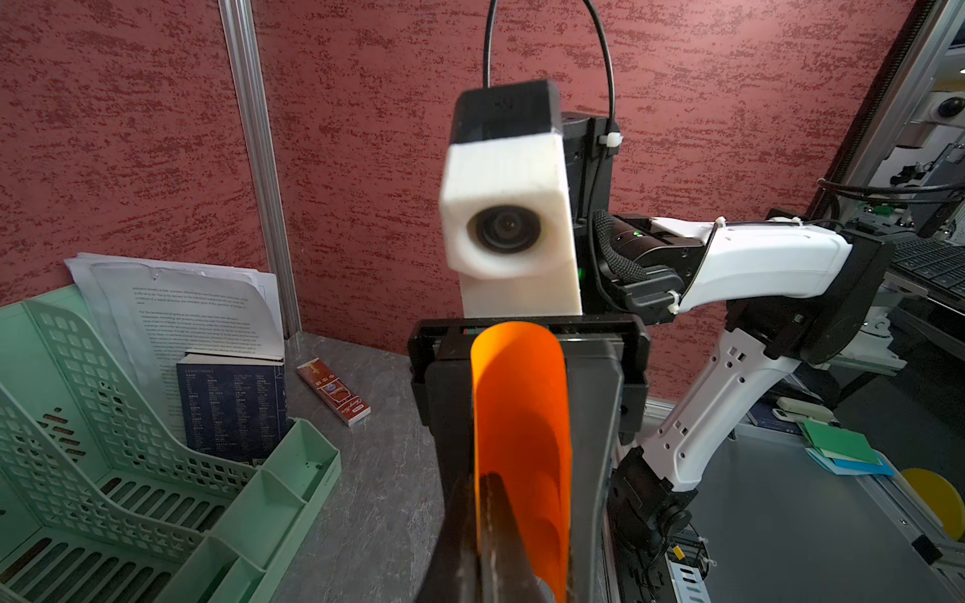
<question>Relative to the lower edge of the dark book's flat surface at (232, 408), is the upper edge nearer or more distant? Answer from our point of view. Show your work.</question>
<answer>Normal (right, down, forward): [0.16, 0.30, -0.94]
Result: nearer</answer>
